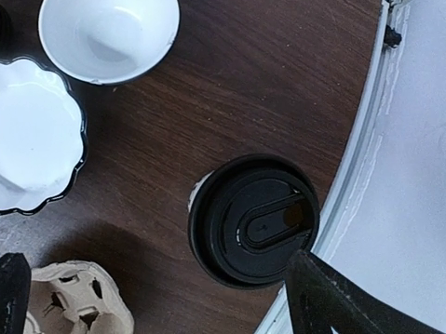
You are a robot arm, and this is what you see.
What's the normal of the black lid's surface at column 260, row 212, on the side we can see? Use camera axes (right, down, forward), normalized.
[0.25, 0.00, -0.97]
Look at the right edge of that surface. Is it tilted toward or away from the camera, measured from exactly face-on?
away
